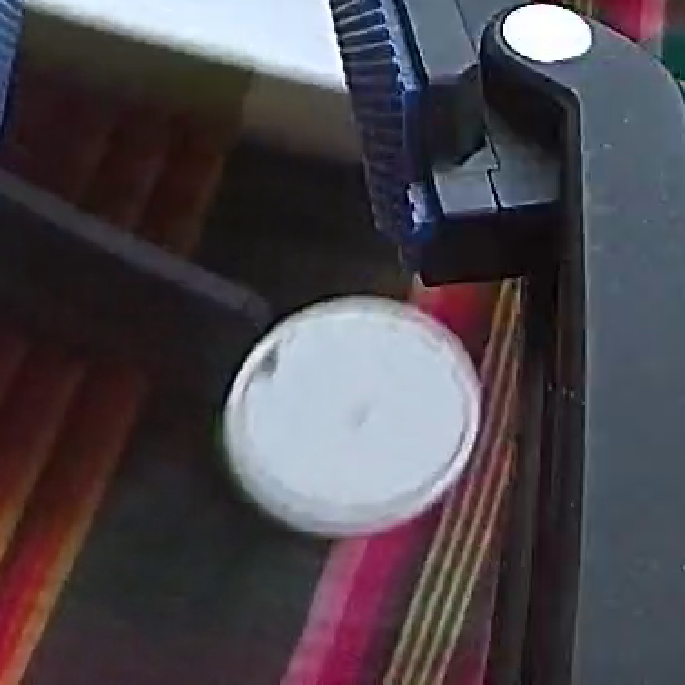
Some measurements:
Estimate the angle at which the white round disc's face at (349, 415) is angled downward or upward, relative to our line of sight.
3 degrees upward
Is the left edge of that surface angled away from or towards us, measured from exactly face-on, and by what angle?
10 degrees towards us
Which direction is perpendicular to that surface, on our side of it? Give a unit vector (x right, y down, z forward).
[0.16, -0.12, -0.98]
